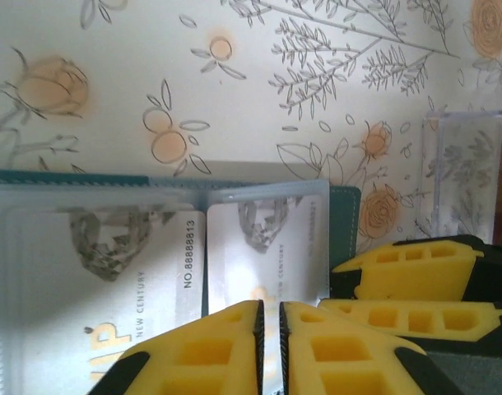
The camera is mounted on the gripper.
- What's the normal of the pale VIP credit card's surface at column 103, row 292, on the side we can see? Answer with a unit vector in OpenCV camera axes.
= (0.44, 0.10, -0.89)
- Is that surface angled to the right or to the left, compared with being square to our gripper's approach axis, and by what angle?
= Right by 31 degrees.
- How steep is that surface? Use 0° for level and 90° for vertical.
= 3 degrees.
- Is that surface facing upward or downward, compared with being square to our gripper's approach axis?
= Up.
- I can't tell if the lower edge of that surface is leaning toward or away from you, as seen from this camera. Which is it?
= Away.
